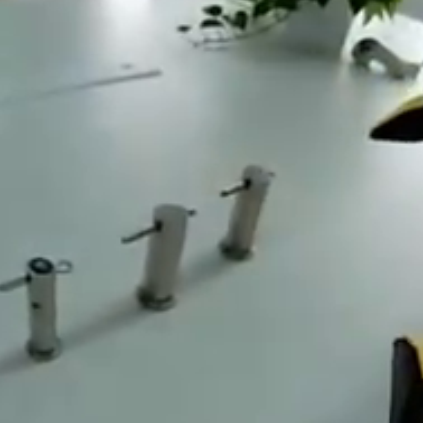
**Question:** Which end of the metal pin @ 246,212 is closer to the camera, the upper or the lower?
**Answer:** the upper end

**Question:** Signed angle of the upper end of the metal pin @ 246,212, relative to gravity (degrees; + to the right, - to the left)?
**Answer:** 0

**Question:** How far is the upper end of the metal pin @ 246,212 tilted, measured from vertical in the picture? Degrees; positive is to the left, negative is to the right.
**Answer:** -15

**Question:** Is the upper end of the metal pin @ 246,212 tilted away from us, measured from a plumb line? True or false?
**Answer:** true

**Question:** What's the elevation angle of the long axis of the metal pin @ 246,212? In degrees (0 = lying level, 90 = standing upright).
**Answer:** 80°

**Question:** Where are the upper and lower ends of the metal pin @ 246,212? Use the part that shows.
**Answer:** 258,166 and 233,258

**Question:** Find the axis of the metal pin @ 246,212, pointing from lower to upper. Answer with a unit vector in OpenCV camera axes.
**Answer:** (0.21, -0.89, -0.41)

